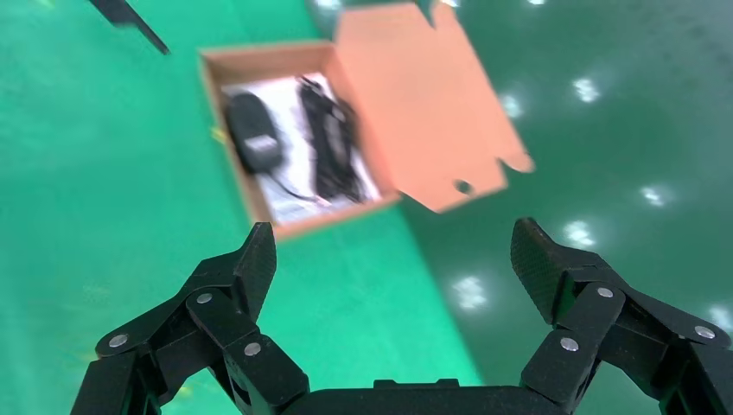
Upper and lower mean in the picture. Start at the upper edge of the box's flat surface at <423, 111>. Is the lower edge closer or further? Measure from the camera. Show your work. Normal (right, down, forward): (0.31, -0.28, -0.91)
Result: Closer.
